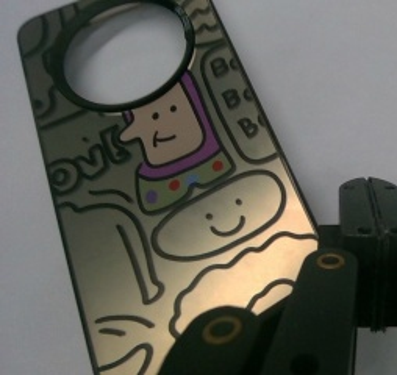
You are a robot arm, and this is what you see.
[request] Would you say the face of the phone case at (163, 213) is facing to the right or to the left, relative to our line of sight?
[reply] Left.
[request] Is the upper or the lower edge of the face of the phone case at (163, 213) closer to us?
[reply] Lower.
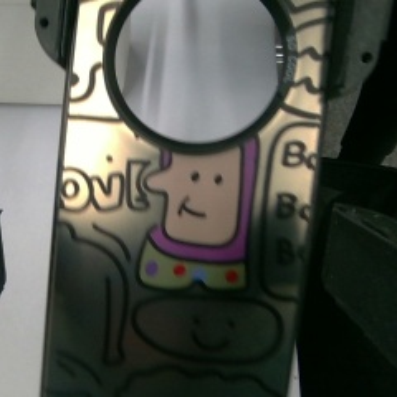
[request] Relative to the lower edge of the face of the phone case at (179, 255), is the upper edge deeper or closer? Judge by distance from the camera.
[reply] Closer.
